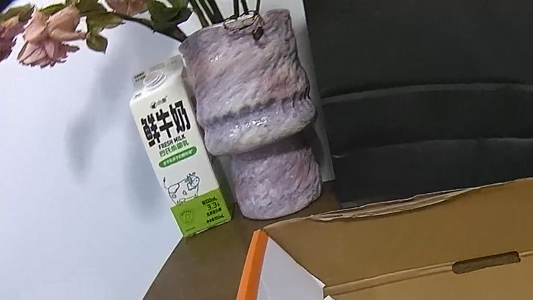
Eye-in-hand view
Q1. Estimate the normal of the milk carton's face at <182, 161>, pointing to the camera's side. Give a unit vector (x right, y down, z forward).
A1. x=-0.01, y=0.21, z=-0.98

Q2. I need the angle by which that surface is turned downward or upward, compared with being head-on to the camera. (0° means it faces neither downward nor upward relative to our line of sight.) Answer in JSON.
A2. {"direction": "down", "degrees": 14}

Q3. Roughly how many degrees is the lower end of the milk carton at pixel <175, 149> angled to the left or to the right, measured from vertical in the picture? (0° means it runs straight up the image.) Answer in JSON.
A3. {"direction": "right", "degrees": 21}

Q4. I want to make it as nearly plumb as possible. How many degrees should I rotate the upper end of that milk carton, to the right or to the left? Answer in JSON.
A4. {"turn": "none", "degrees": 0}

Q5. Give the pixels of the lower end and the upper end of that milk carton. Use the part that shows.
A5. <209, 230> and <147, 67>

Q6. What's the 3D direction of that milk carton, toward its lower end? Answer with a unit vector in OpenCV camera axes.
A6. x=0.31, y=0.93, z=0.20

